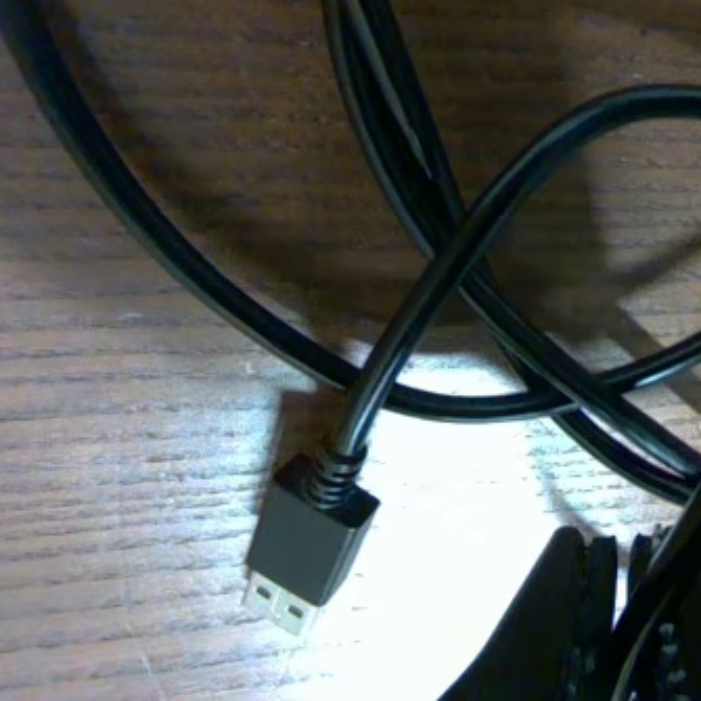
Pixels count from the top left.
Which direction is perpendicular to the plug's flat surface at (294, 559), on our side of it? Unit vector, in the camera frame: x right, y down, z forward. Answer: x=-0.48, y=0.43, z=-0.76
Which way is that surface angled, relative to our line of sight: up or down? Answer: down
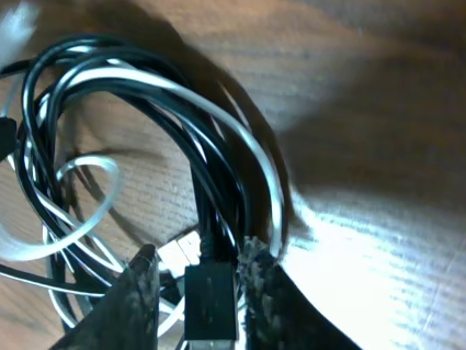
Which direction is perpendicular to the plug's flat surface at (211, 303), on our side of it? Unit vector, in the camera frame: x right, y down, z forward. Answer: x=0.05, y=-0.29, z=-0.96
